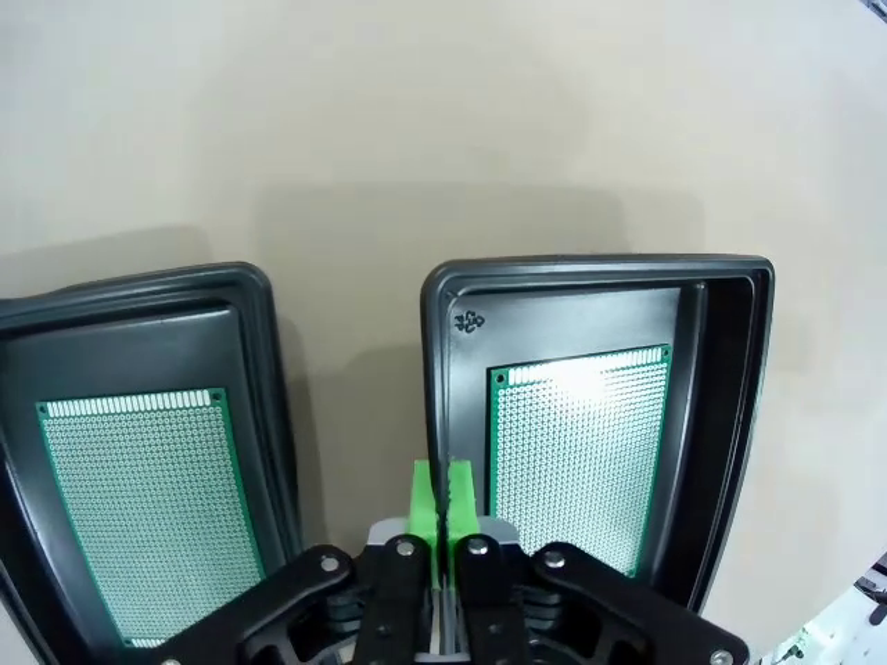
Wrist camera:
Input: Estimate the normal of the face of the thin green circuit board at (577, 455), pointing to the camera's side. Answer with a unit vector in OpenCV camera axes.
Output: [0.27, 0.22, -0.94]
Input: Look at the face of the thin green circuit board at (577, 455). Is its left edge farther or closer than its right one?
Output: Closer.
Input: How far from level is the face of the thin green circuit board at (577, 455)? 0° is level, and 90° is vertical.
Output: 4°.
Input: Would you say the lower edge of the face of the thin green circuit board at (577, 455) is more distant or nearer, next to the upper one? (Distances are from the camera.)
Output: More distant.
